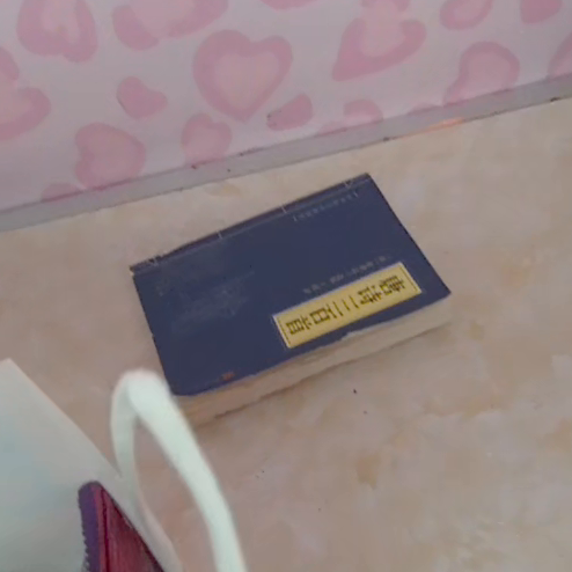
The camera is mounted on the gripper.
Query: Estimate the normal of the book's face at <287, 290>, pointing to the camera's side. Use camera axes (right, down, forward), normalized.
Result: [-0.15, -0.66, -0.73]
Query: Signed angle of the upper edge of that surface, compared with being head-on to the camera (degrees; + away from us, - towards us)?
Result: 42
